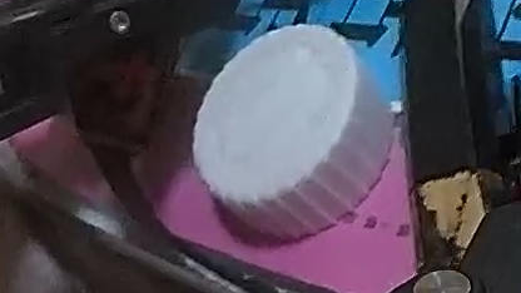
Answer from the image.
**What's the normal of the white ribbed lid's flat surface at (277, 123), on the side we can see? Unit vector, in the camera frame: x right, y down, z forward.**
[-0.57, -0.47, -0.67]

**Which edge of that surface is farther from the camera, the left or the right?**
Left.

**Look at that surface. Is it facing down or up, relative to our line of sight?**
Up.

